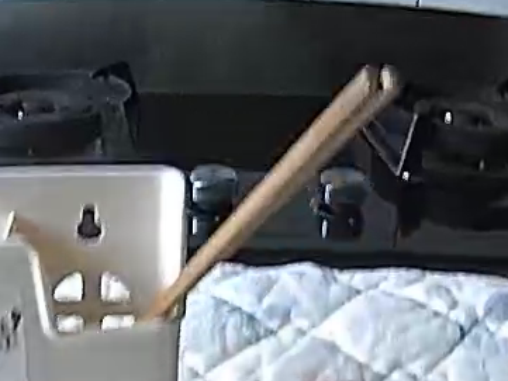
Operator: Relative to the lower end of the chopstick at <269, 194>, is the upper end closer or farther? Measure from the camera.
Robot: Closer
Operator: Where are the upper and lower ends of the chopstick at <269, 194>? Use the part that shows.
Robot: <391, 66> and <146, 322>
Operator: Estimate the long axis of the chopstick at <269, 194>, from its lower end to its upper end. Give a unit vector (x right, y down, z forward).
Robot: [0.61, -0.65, -0.45]
